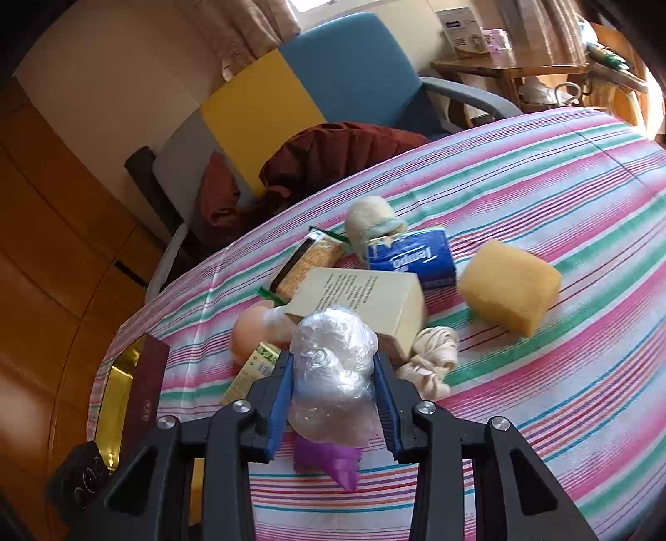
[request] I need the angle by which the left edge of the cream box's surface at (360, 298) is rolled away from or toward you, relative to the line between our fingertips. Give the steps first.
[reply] Normal (right, down, forward): (-0.44, -0.65, -0.62)
Line between the fingertips: (1.00, 0.00, 0.01)
Result: 27° away from me.
